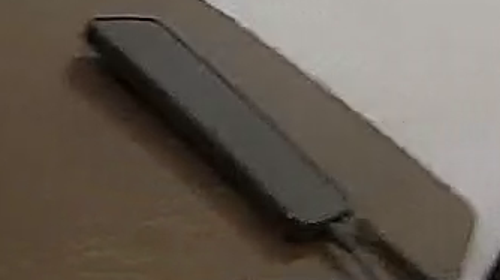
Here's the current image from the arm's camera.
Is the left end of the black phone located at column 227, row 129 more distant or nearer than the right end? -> more distant
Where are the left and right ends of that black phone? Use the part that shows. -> column 93, row 14 and column 353, row 250
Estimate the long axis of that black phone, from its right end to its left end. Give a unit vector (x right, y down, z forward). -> x=-0.76, y=-0.61, z=0.23
